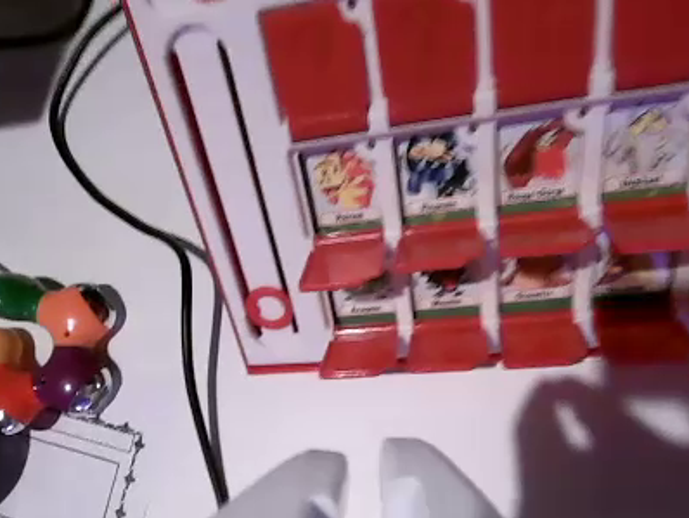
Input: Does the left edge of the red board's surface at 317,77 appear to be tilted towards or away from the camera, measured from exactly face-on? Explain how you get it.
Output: Normal (right, down, forward): x=-0.11, y=0.45, z=-0.89
Result: Away
